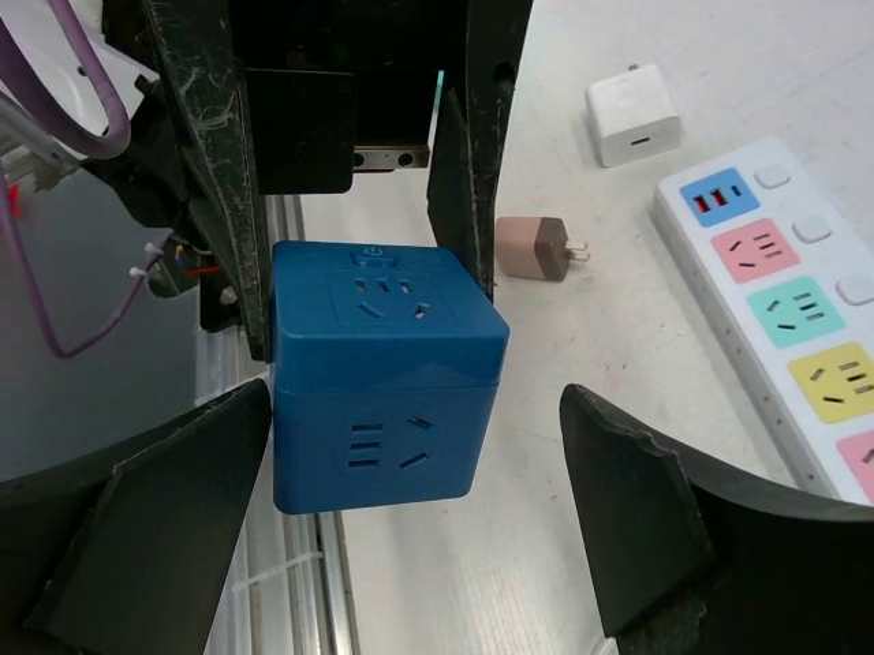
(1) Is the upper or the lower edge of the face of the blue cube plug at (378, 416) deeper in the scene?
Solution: lower
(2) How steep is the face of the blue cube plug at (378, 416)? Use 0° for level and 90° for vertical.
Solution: 67°
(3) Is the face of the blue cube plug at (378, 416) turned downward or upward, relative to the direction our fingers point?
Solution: up
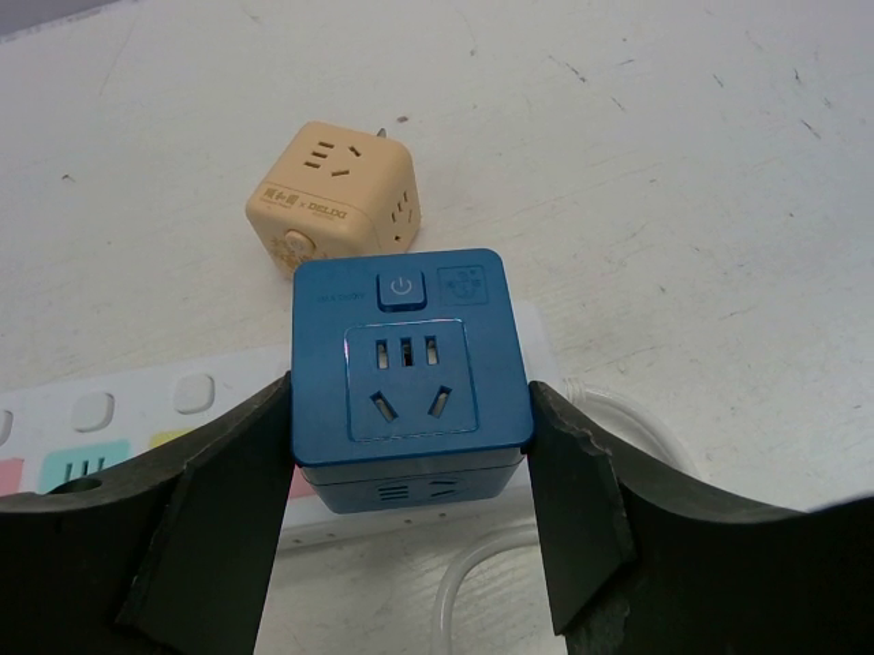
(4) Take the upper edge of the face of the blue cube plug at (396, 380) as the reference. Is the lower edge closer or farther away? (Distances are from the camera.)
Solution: closer
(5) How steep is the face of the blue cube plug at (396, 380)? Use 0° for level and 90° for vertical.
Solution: 7°
